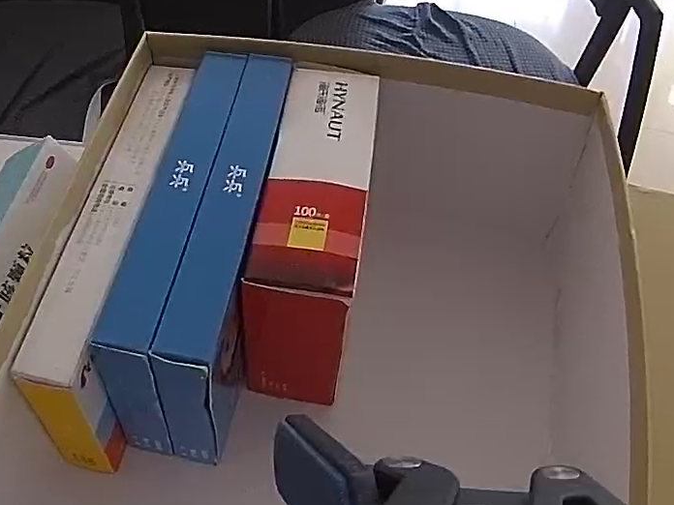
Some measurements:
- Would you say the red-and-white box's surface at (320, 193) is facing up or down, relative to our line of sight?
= up
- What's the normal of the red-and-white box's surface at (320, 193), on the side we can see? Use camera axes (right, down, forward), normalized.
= [0.08, -0.58, -0.81]
